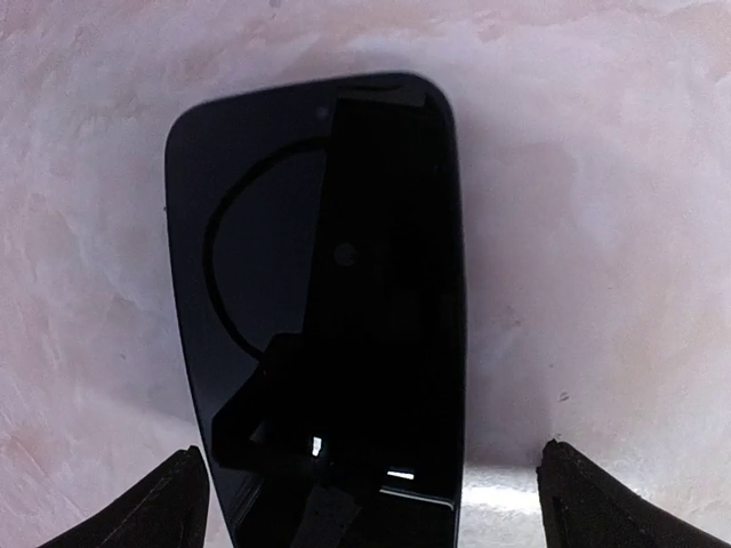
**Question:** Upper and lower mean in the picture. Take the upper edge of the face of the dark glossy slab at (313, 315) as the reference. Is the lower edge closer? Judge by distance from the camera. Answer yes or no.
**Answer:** no

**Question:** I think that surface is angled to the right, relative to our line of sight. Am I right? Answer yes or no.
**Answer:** no

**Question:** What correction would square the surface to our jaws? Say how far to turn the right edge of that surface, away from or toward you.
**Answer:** turn it 7 deg away from me

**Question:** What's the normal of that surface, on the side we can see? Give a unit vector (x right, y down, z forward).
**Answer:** x=-0.14, y=0.12, z=-0.98

